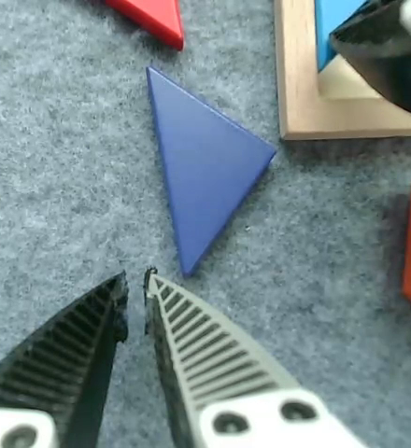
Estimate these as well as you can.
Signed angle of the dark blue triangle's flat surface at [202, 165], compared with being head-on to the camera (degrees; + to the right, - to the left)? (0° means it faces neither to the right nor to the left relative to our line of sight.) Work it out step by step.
Normal (right, down, forward): (0.07, -0.04, -1.00)
Result: 4
